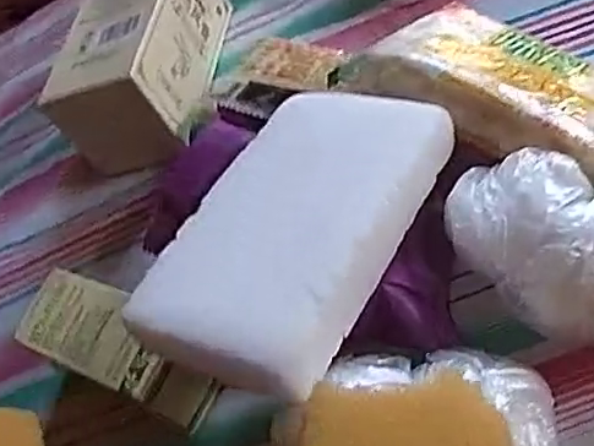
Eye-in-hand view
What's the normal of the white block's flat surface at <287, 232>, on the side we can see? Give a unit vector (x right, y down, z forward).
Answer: [-0.30, -0.68, -0.67]
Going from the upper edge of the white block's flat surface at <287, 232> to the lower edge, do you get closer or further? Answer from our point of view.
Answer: closer
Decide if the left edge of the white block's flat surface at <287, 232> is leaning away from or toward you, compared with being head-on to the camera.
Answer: away
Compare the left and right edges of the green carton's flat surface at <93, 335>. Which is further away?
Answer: the left edge
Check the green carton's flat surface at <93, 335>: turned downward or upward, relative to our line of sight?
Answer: up
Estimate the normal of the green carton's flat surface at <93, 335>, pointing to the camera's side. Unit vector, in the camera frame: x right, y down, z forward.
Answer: [-0.42, -0.57, -0.71]
